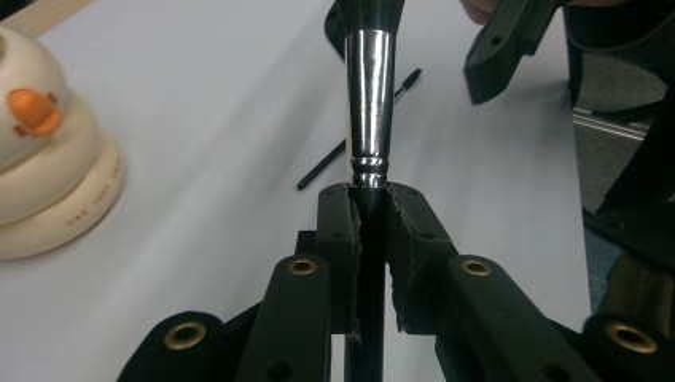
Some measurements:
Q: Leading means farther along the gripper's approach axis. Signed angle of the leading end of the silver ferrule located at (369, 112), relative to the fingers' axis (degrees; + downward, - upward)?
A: -72
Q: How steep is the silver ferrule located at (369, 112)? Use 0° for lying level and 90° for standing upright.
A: 34 degrees
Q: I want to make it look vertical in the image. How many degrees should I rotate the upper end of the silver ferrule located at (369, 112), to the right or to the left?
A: Turn it 2 degrees to the left
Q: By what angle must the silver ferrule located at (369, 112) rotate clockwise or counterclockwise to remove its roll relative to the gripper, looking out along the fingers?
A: Turn it 2 degrees counterclockwise
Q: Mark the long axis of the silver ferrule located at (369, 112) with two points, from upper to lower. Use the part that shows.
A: (372, 30) and (367, 187)
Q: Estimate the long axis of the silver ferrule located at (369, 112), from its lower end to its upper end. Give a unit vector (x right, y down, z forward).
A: x=0.03, y=-1.00, z=0.00
